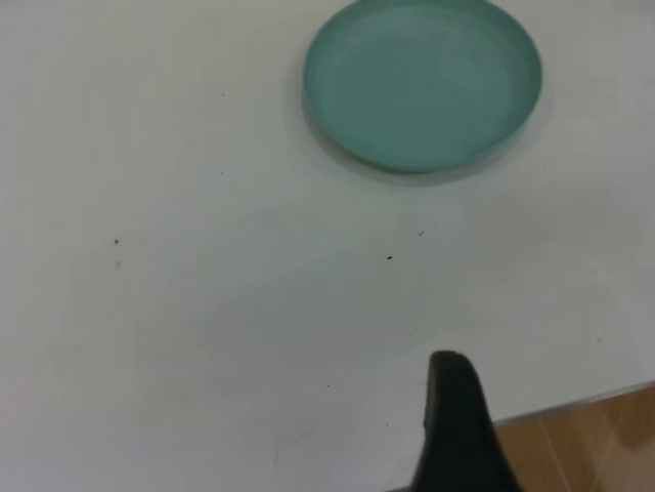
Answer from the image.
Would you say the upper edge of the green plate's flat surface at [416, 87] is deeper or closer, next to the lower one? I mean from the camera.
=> deeper
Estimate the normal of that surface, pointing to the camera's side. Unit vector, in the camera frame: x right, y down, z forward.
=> x=-0.04, y=-0.43, z=-0.90
